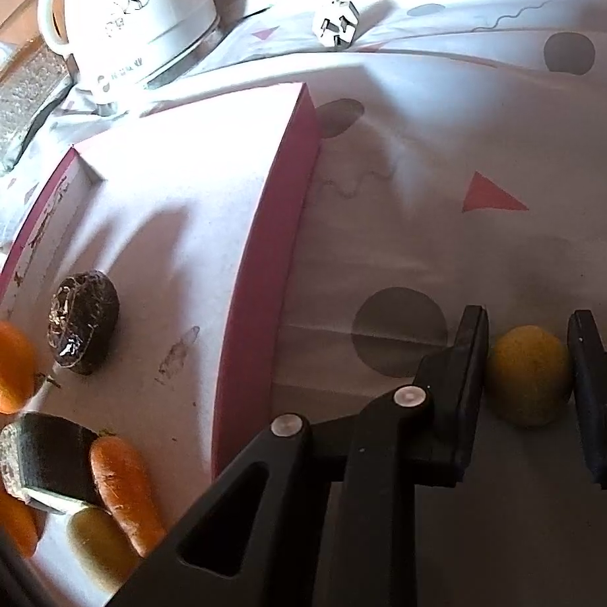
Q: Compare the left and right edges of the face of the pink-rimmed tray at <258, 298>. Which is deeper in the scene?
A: the right edge
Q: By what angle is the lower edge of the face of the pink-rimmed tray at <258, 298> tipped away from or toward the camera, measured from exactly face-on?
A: toward the camera by 4°
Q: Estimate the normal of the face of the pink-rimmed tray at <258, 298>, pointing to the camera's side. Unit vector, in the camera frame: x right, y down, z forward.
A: [0.93, -0.04, -0.36]
